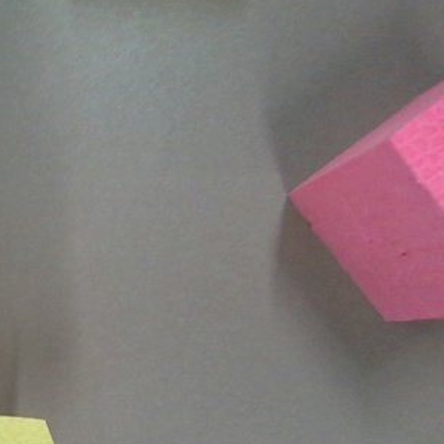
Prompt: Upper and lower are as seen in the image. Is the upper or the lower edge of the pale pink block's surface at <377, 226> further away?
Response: lower

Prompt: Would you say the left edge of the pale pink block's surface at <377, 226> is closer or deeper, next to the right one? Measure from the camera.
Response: deeper

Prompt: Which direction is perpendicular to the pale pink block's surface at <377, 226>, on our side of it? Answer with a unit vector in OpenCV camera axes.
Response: x=-0.75, y=0.57, z=-0.34

